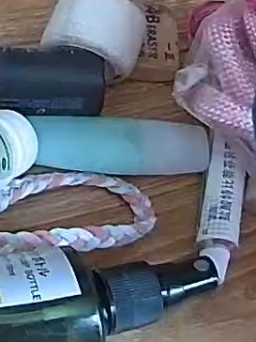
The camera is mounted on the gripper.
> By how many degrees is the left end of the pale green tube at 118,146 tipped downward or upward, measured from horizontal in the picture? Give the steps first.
Ends: left 25,138; right 210,150
Result: Upward by 4 degrees
